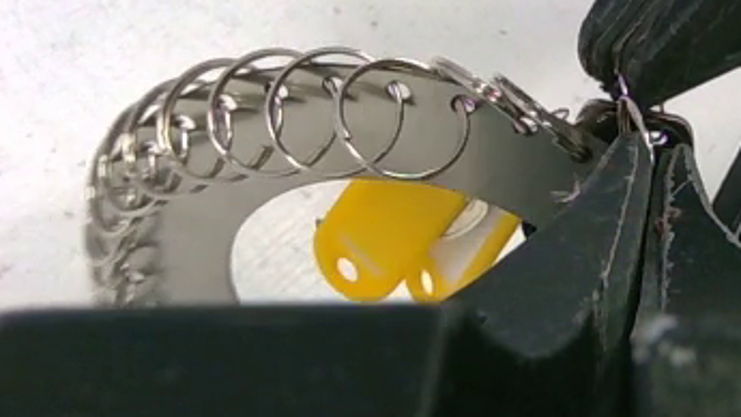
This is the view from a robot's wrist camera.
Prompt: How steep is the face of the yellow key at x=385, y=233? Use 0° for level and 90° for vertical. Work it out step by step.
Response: Normal (right, down, forward): [-0.36, 0.60, -0.71]
Up: [0.31, -0.48, -0.82]
Result: 80°

